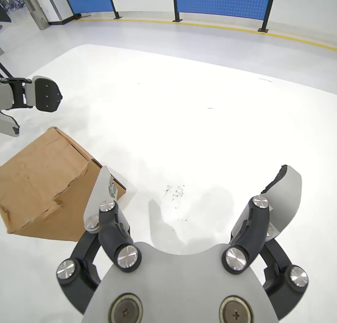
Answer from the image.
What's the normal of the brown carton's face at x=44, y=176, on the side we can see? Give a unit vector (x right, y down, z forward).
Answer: [-0.16, -0.49, -0.86]
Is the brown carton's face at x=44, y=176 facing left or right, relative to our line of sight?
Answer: left
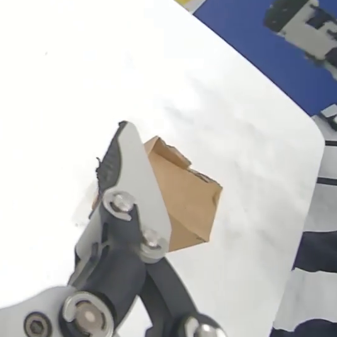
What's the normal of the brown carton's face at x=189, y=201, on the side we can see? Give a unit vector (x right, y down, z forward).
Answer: [0.69, -0.26, -0.68]
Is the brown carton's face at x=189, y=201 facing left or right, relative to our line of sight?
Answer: right
